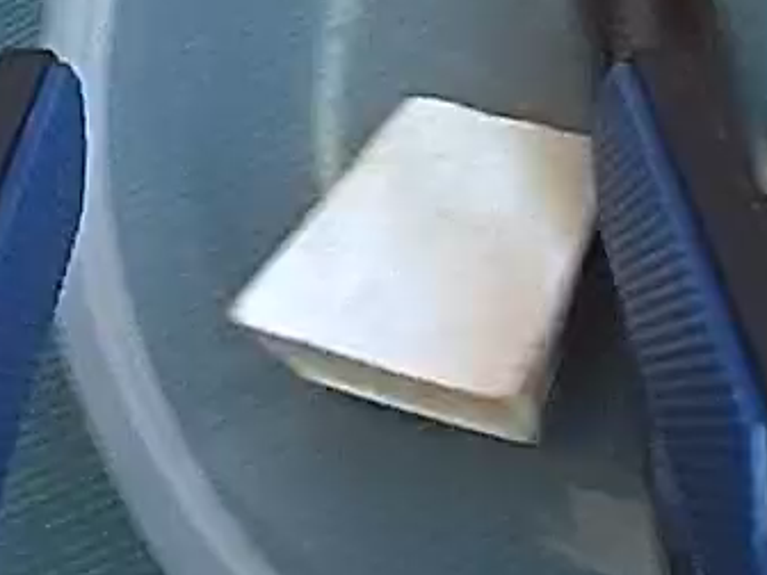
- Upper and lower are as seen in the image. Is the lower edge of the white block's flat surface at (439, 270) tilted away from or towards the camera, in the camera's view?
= towards the camera
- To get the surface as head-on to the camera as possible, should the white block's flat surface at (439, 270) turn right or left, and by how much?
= turn it 5° right
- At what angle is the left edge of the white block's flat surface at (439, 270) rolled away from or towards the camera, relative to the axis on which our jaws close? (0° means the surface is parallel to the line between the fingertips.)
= 6° away from the camera
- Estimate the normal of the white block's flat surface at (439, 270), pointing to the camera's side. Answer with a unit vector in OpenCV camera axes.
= (-0.09, -0.63, -0.77)
